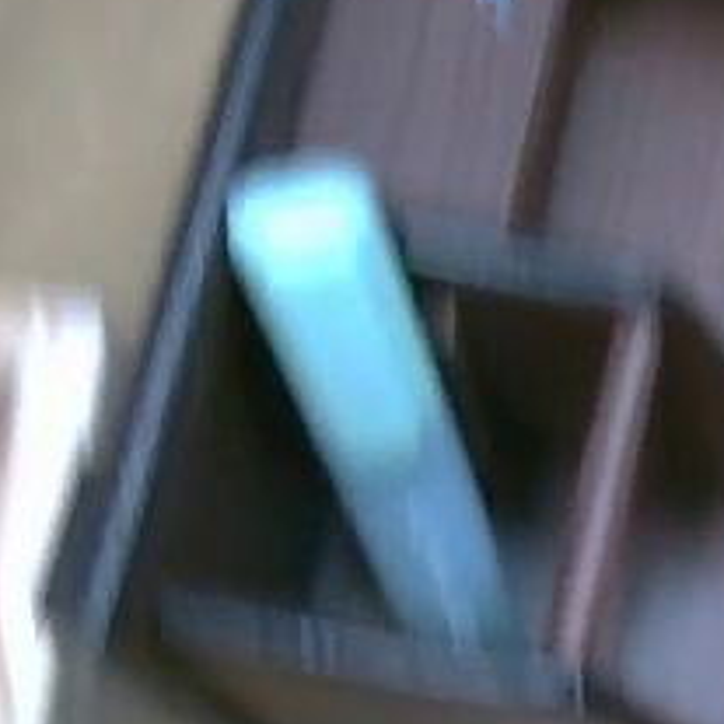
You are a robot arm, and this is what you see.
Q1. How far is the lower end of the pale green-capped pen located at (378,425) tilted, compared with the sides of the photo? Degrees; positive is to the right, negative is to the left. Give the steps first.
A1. Ends: lower (468,662); upper (278,157)
Result: 21

